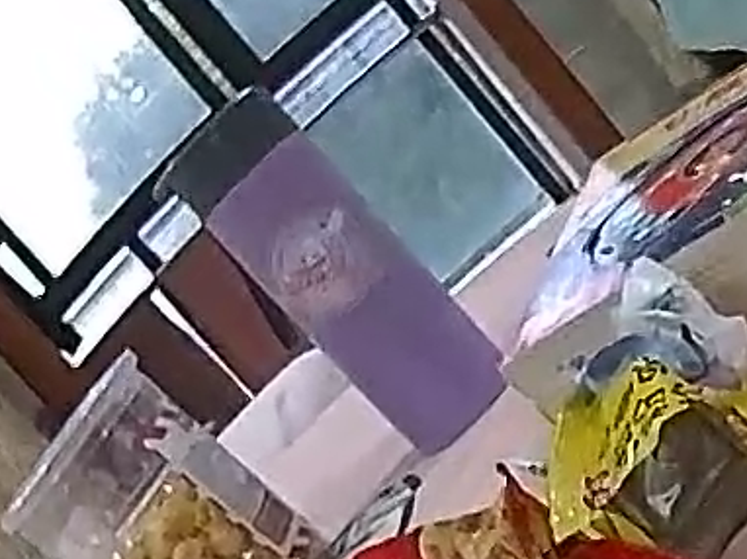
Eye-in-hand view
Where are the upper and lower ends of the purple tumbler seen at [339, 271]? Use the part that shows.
[207, 122] and [475, 419]
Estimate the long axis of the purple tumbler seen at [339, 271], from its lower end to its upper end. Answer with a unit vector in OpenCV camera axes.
(-0.68, -0.73, -0.07)
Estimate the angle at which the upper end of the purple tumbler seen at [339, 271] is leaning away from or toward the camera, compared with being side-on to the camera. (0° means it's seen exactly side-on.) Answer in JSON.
{"direction": "toward", "degrees": 2}
